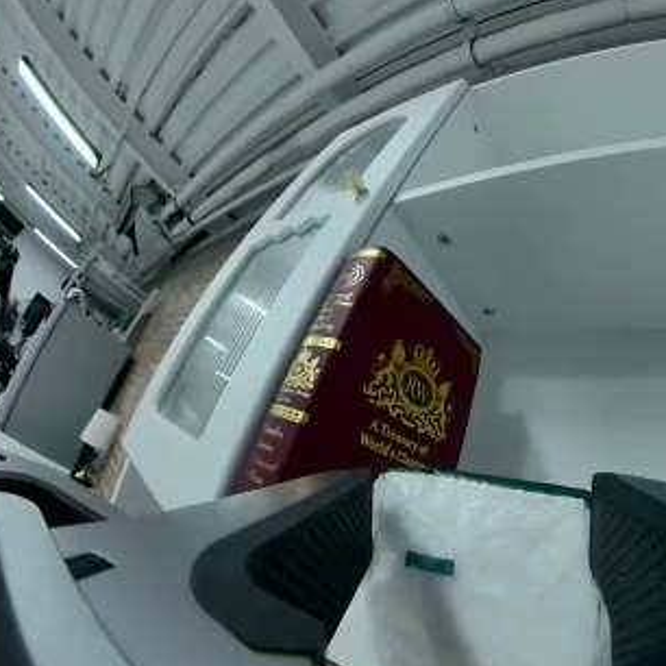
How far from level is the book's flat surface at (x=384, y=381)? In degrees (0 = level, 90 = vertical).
89 degrees
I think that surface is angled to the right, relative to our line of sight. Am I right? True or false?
True
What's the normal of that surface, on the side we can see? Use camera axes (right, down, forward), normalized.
[0.55, -0.09, -0.83]
